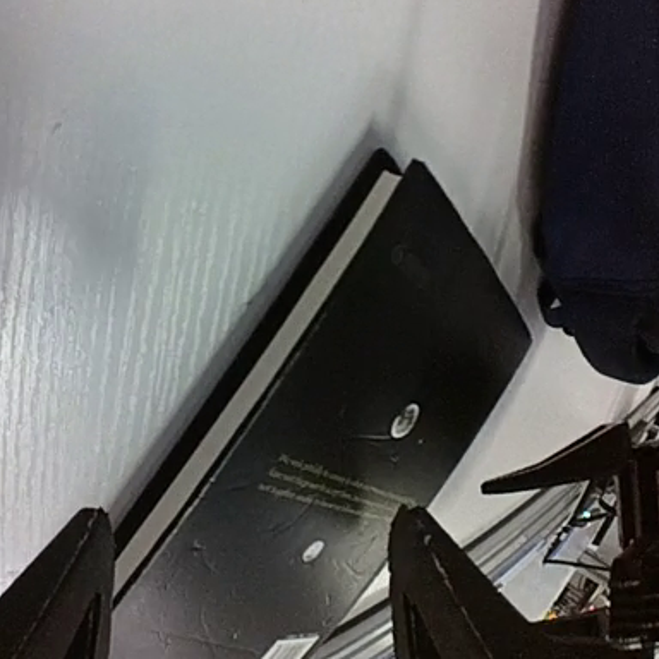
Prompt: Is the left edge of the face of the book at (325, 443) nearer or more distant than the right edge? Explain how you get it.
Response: Normal (right, down, forward): x=0.66, y=0.41, z=-0.63
Result: nearer

